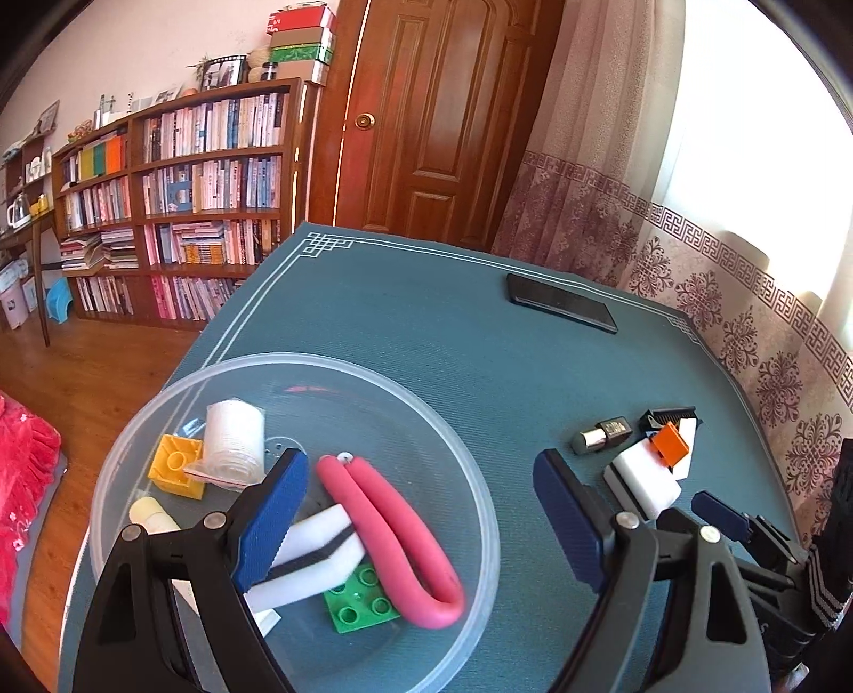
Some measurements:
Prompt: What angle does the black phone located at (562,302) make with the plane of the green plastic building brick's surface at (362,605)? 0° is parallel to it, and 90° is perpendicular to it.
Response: 2 degrees.

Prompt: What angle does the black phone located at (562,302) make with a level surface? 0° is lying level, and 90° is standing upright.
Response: 1 degree.

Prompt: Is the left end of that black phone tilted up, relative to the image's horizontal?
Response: Yes.

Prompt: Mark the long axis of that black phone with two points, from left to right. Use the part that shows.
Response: (504,284) and (619,323)

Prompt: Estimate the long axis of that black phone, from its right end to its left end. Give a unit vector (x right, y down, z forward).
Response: (-0.97, -0.25, 0.02)

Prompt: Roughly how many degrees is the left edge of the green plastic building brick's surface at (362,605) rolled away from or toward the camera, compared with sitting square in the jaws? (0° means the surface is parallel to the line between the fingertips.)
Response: Toward the camera by 7 degrees.

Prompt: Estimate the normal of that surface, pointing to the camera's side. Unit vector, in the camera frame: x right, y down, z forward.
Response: (0.14, -0.73, -0.66)

